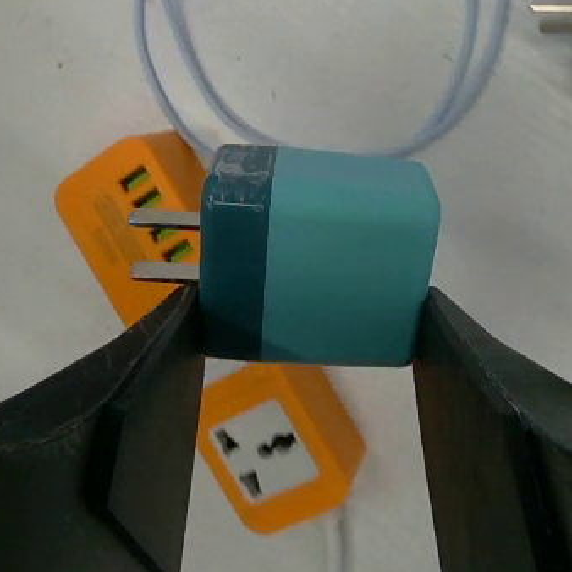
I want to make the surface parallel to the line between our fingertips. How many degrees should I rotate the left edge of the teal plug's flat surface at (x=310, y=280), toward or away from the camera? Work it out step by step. Normal (right, down, forward): [0.00, 0.48, -0.88]
Line between the fingertips: [1.00, 0.00, -0.05]
Result: turn it 2 degrees away from the camera
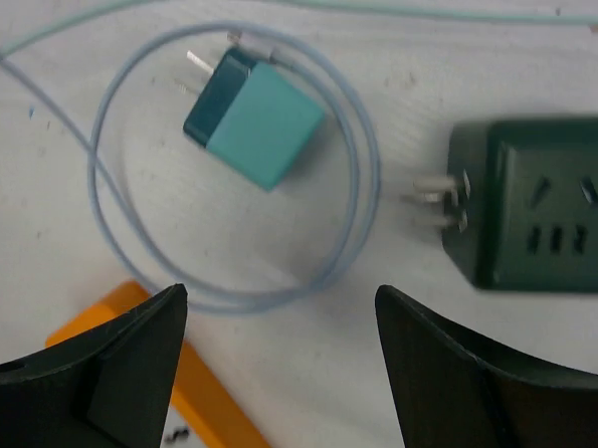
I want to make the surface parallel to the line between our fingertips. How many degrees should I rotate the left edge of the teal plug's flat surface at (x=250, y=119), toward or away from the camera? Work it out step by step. Normal (right, down, forward): [-0.05, 0.26, -0.96]
Line between the fingertips: [1.00, 0.00, 0.03]
Result: turn it 5 degrees toward the camera
